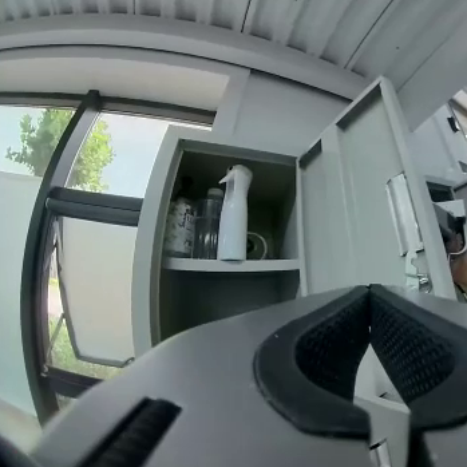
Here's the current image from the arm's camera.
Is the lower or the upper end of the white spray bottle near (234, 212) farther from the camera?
the upper end

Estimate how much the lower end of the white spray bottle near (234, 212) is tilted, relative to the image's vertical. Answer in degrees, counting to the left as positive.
5

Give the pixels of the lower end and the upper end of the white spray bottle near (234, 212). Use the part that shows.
(231, 260) and (240, 165)

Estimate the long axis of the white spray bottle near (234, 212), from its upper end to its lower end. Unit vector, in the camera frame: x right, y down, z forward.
x=-0.06, y=0.96, z=-0.27

